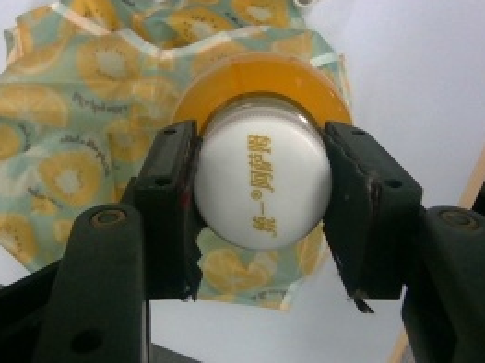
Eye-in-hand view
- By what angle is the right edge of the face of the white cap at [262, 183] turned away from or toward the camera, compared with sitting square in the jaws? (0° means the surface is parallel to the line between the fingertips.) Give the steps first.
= Normal (right, down, forward): x=-0.03, y=0.31, z=-0.95
Line between the fingertips: x=1.00, y=0.00, z=0.05
Result: toward the camera by 4 deg
